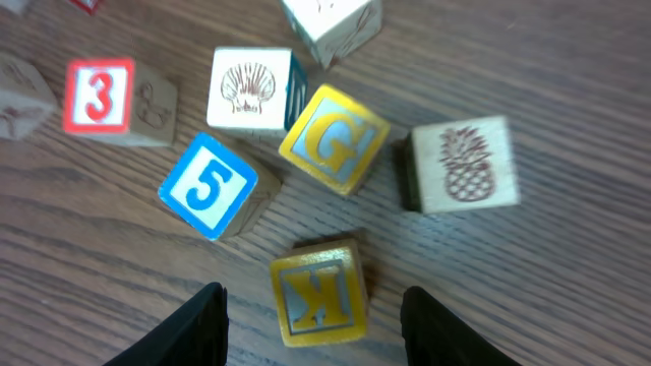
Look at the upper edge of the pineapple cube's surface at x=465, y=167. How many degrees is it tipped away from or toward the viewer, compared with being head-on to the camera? 5 deg away from the viewer
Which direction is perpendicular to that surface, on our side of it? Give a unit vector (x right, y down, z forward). [-0.17, -0.05, -0.98]
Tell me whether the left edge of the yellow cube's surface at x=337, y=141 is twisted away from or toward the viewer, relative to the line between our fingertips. Away from the viewer
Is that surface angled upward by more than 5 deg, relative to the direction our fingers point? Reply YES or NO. YES
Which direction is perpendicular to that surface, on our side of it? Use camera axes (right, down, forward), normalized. [-0.14, -0.05, -0.99]
